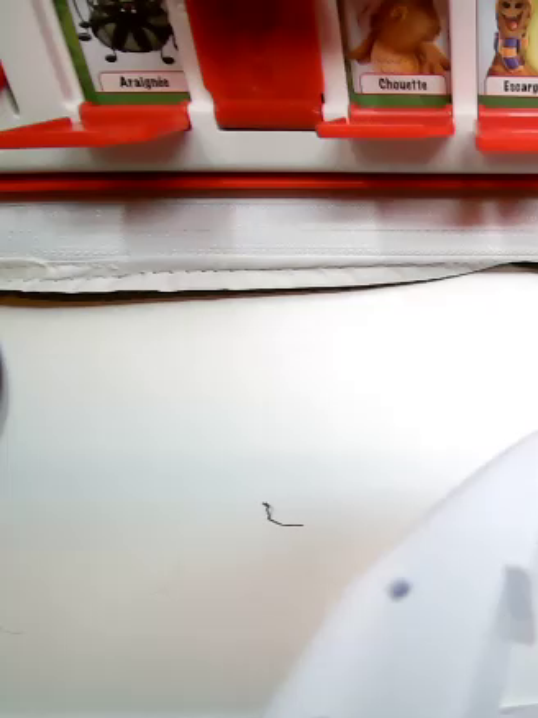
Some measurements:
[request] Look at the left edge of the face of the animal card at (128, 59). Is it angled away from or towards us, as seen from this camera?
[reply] away
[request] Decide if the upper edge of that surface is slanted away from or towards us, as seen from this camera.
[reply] towards
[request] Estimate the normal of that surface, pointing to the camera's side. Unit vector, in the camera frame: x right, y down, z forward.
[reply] x=-0.25, y=0.58, z=-0.78
